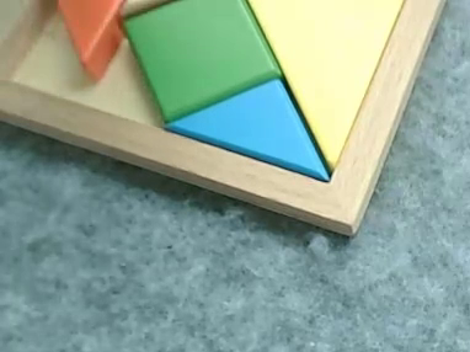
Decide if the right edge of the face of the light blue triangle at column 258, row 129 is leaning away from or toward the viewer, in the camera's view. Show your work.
Normal (right, down, forward): x=-0.25, y=-0.43, z=-0.87
Result: toward
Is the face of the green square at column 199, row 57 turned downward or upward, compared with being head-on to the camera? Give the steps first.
Normal (right, down, forward): x=-0.25, y=-0.41, z=-0.87
Result: up
